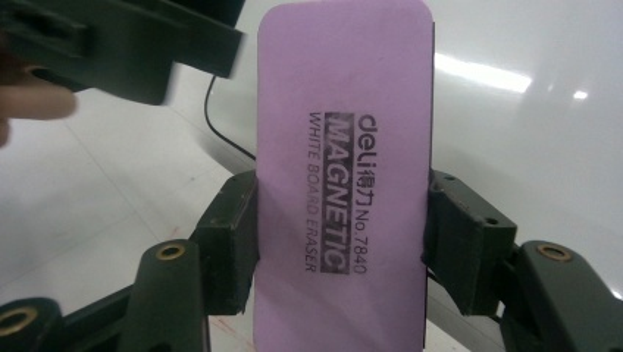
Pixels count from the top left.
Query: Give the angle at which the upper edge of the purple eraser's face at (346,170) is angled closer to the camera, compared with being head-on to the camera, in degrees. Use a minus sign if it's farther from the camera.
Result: 6
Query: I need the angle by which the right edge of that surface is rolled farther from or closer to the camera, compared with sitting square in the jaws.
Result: Closer by 8°.
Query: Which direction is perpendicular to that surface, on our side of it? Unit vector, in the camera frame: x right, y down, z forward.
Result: x=-0.12, y=0.11, z=-0.99
